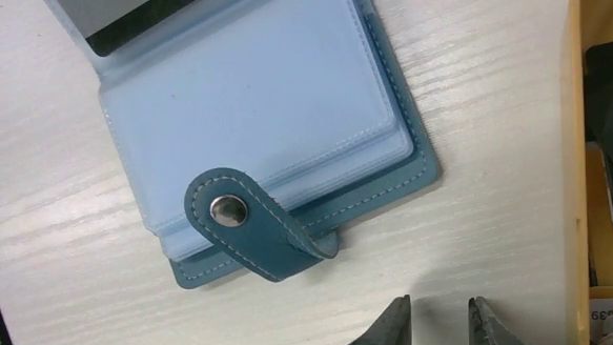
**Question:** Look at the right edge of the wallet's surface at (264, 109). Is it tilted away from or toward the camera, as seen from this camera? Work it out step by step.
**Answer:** Normal (right, down, forward): [-0.44, -0.12, -0.89]
Result: toward the camera

